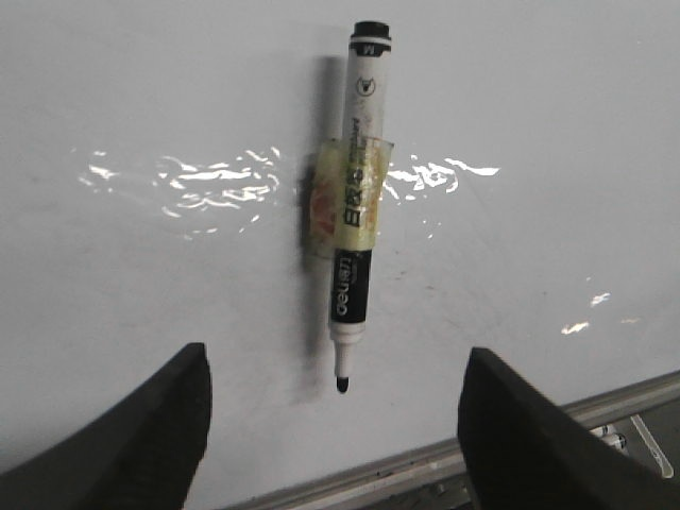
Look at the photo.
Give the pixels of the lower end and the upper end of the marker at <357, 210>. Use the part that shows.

<343, 392> and <372, 21>

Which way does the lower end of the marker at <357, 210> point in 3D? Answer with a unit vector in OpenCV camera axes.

[-0.08, 0.99, 0.13]

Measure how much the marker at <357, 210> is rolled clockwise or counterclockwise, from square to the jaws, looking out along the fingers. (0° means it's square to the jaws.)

clockwise by 2°

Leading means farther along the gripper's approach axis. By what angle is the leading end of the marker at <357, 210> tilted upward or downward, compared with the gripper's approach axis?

upward by 75°

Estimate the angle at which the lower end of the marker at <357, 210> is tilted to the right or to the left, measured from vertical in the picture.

to the left by 5°

